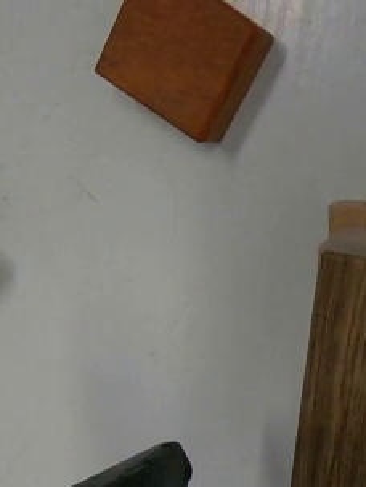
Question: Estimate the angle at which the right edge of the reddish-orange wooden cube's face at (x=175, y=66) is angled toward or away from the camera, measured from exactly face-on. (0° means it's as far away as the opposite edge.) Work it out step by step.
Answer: Normal (right, down, forward): [-0.36, 0.17, -0.92]
Result: Toward the camera by 21°.

